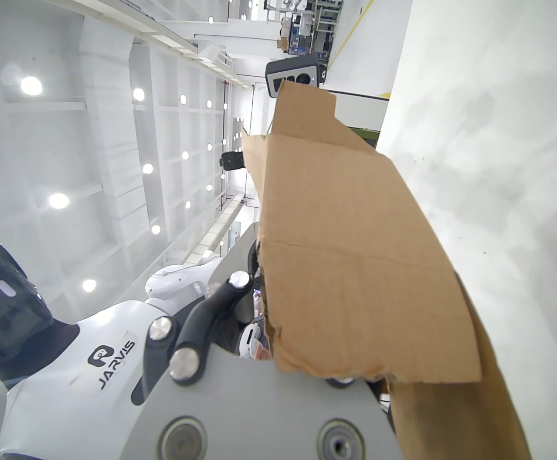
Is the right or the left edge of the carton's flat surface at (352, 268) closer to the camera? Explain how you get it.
Normal (right, down, forward): x=0.17, y=-0.53, z=-0.83
Result: left

